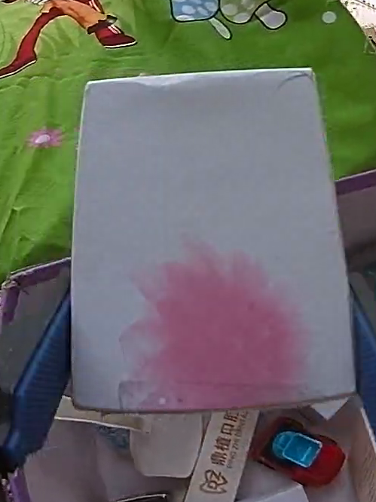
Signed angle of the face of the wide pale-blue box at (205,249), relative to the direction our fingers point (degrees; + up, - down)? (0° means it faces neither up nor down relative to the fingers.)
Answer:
39
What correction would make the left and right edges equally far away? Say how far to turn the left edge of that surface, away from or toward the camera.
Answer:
turn it 1° toward the camera
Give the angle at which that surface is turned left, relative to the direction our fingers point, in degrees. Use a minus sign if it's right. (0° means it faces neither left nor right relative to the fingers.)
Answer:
1
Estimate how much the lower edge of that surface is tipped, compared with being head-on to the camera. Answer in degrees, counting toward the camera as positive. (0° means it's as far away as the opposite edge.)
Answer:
13
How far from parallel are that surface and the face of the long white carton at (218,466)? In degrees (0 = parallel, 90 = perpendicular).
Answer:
15°
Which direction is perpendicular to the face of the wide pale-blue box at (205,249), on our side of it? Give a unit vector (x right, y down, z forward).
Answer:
(-0.06, -0.22, -0.97)
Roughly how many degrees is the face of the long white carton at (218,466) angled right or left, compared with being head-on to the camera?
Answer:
2° left
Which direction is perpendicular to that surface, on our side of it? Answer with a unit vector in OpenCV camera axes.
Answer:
(-0.10, -0.46, -0.88)
